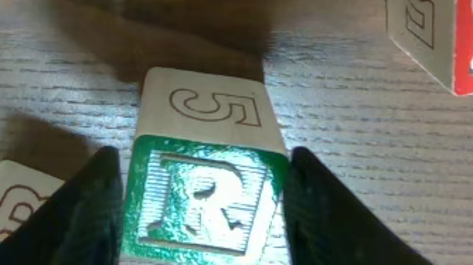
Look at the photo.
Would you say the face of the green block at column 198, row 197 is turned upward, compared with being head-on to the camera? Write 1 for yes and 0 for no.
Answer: 0
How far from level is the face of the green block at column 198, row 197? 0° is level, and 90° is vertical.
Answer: 10°.
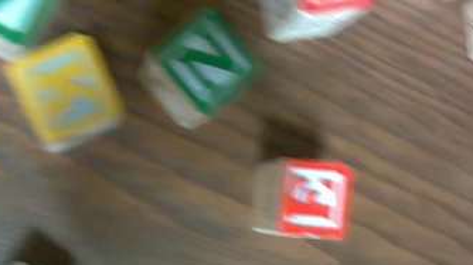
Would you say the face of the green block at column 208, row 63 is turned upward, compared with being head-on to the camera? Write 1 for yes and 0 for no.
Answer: 1
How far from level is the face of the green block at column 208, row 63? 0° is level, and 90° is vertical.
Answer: 1°.
